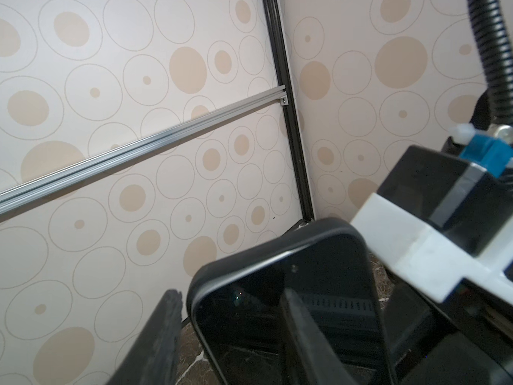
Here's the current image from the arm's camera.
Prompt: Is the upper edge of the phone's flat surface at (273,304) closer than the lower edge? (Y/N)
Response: Y

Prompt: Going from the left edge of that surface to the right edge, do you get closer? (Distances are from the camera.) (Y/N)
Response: N

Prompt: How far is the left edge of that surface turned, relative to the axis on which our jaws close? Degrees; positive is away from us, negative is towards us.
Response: -8

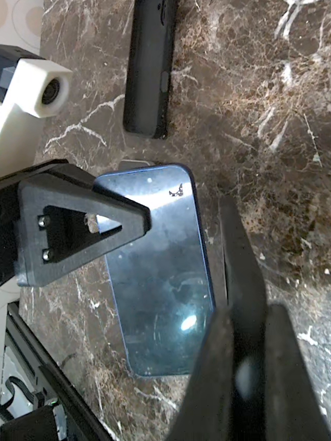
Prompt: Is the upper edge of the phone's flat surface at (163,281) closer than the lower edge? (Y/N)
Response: Y

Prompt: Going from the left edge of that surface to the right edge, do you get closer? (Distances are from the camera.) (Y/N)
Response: Y

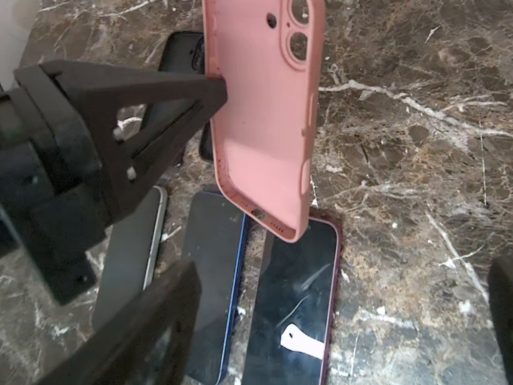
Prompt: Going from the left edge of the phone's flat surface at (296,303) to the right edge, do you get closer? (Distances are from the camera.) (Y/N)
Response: Y

